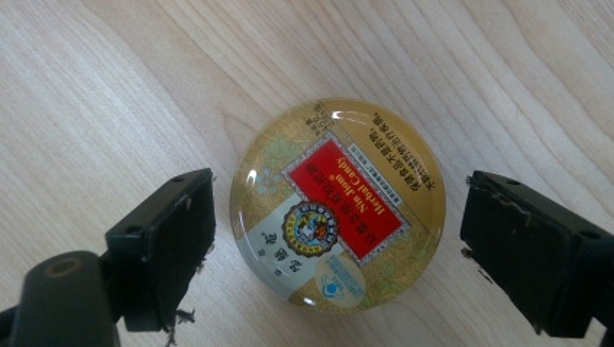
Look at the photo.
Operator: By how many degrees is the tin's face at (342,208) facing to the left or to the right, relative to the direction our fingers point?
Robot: 0°.
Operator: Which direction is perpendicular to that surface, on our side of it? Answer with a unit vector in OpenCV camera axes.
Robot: [0.01, 0.03, -1.00]
